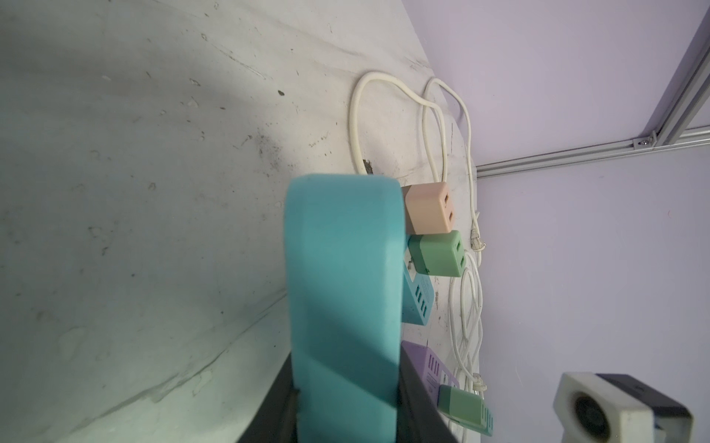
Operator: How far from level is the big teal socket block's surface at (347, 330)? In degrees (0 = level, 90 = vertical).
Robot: 53 degrees
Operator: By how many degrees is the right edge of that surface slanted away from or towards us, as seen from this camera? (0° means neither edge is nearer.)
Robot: 3 degrees away from us
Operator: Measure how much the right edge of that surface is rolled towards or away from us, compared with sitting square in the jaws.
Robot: 2 degrees away from us
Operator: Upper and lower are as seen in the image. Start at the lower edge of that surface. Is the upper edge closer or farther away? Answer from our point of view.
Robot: Closer
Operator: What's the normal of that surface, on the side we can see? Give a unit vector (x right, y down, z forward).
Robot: (0.07, 0.23, -0.97)
